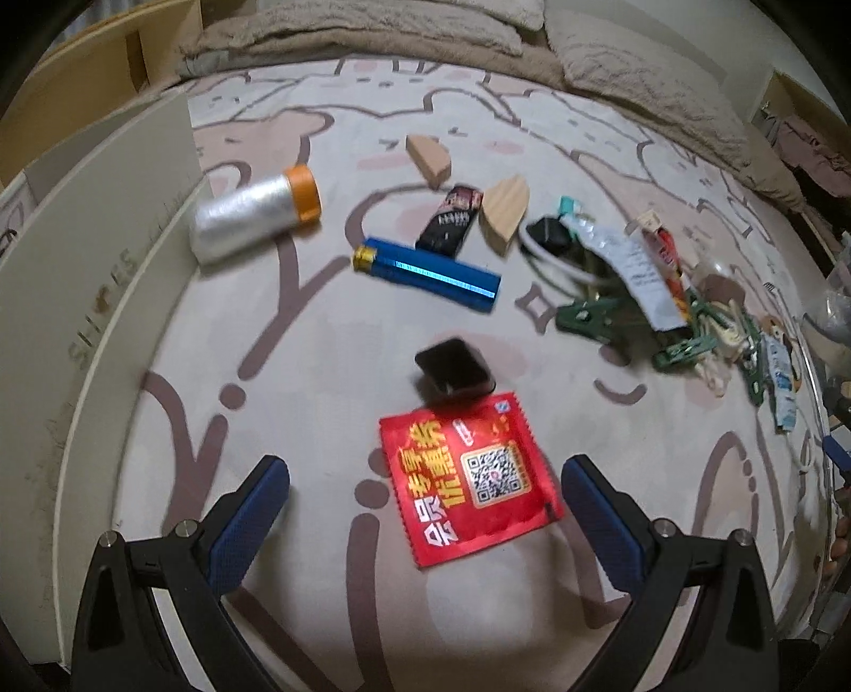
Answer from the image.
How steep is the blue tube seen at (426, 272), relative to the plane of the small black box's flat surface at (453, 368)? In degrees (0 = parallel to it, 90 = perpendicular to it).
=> 11 degrees.
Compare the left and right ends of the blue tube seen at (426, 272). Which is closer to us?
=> Right.
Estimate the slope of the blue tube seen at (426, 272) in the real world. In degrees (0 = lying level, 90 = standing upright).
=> 1 degree.
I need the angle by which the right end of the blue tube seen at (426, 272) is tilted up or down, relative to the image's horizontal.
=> 18 degrees down.
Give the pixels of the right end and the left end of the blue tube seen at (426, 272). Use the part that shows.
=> (498, 297) and (354, 250)
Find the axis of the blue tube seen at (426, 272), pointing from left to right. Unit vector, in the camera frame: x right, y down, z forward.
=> x=0.93, y=0.34, z=-0.10
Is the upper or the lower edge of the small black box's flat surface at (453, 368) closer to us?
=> Lower.
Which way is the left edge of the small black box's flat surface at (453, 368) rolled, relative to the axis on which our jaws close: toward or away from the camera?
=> Away.
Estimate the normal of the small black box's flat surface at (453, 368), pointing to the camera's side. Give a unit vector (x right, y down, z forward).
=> x=-0.21, y=-0.24, z=-0.95
